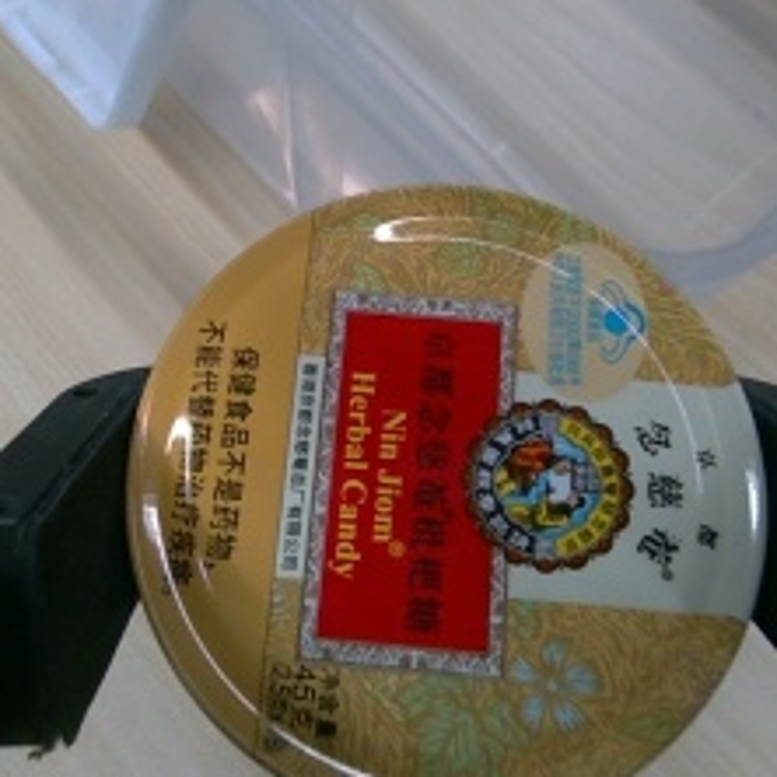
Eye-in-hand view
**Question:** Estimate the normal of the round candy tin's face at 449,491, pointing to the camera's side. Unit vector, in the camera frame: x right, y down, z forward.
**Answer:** [0.02, -0.22, -0.98]

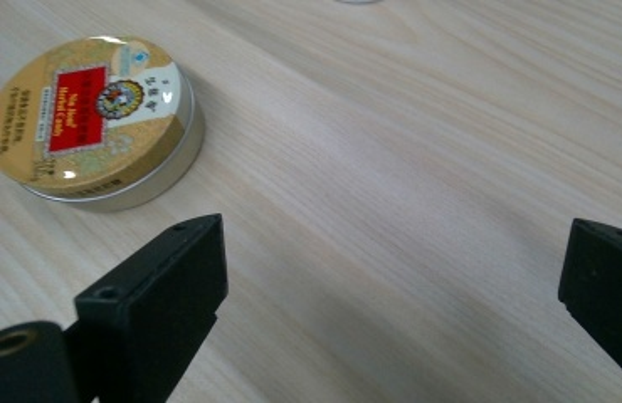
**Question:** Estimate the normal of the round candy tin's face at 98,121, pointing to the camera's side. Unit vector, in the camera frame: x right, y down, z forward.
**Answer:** [-0.13, -0.40, -0.91]

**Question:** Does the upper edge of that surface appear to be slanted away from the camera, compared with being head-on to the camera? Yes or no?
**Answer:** yes

